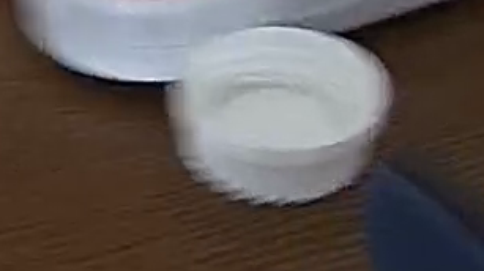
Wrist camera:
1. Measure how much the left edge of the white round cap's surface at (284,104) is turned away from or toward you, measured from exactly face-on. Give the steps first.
Normal (right, down, forward): (0.05, -0.68, -0.73)
Result: Toward me by 6 degrees.
